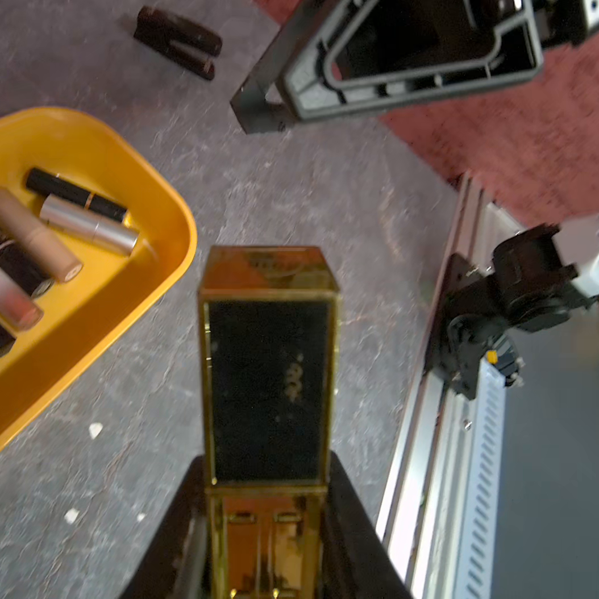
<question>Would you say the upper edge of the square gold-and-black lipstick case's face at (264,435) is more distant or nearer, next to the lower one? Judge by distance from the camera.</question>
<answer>nearer</answer>
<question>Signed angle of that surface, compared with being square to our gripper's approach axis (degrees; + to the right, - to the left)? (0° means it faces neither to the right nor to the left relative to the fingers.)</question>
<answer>1</answer>
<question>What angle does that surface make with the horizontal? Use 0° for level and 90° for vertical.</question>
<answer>51 deg</answer>
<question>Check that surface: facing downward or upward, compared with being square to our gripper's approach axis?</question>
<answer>upward</answer>
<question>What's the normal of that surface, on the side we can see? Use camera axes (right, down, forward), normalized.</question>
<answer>(0.11, 0.36, -0.93)</answer>
